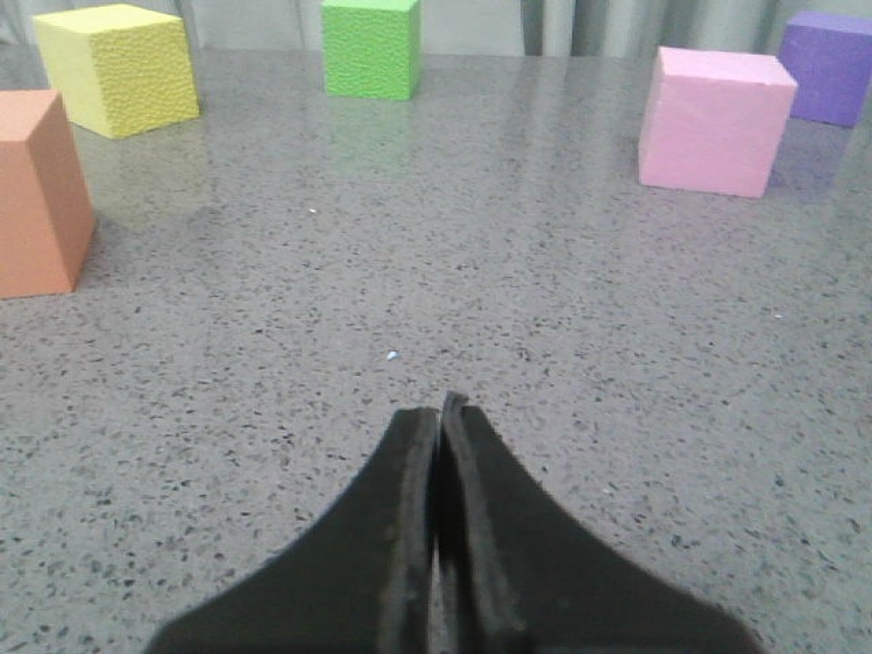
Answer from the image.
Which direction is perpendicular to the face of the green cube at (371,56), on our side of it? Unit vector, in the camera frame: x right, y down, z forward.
[-0.11, 0.61, -0.78]

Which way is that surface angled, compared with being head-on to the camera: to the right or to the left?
Left

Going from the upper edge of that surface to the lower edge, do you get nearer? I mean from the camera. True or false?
False

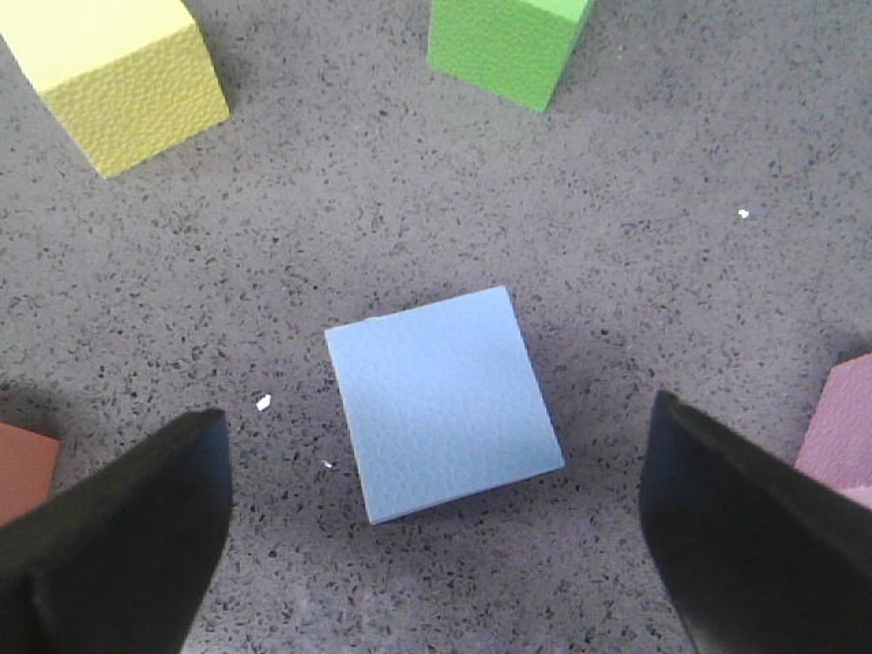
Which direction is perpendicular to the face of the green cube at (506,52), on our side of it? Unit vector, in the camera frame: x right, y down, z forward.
[-0.40, 0.88, -0.27]

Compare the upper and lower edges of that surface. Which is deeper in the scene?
Lower

